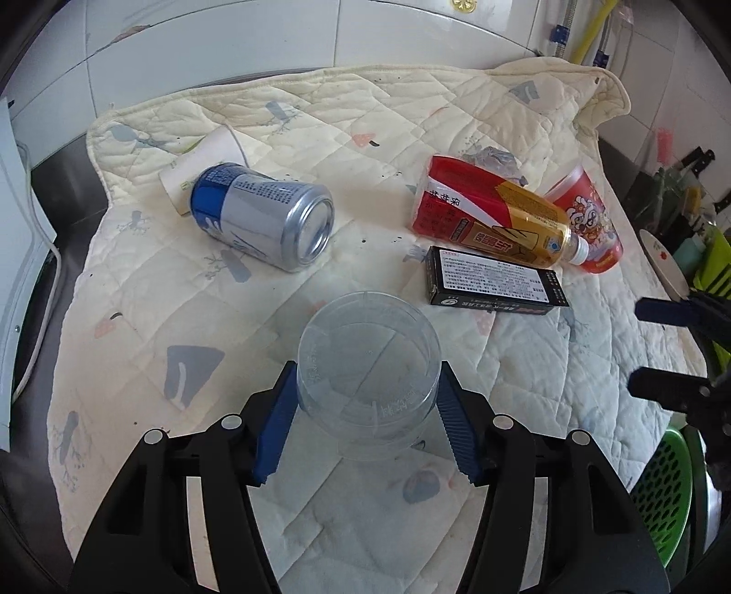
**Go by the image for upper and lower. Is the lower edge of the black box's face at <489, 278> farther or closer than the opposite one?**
closer

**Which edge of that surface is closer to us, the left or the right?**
left

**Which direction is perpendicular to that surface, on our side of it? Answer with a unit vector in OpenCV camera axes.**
(0.13, -0.54, -0.83)

